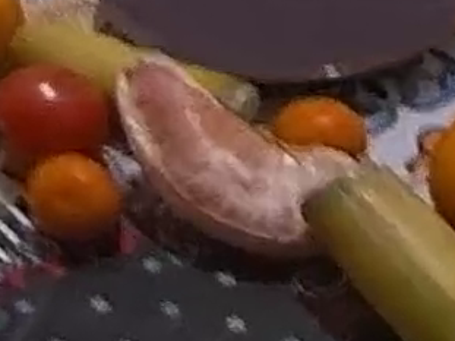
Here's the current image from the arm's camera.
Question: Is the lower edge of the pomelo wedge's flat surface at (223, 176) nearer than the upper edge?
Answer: Yes

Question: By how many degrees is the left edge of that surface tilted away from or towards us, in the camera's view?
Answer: 2 degrees away

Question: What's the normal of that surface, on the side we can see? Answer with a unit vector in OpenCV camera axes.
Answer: [-0.03, -0.38, -0.93]

